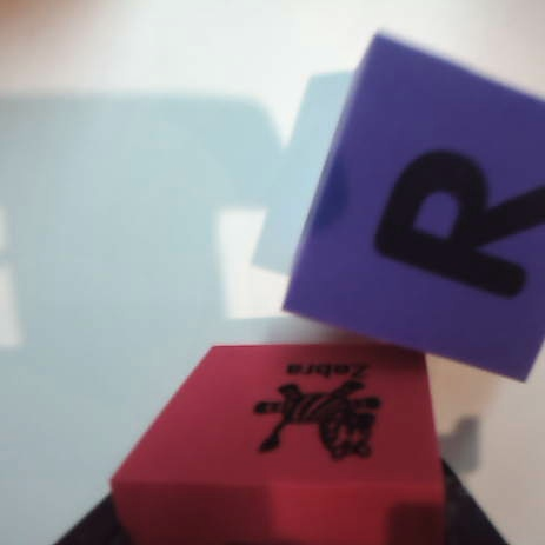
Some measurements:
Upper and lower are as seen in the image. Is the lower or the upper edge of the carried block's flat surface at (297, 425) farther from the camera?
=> Upper
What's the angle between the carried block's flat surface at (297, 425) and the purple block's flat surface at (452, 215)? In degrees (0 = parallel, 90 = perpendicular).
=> 89 degrees
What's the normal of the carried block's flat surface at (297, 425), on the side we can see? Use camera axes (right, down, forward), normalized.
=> (-0.05, -0.96, -0.26)
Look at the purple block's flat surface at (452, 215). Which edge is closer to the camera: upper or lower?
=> Upper
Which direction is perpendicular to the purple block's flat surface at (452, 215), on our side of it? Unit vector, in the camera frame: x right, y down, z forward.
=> (-0.08, 0.26, -0.96)
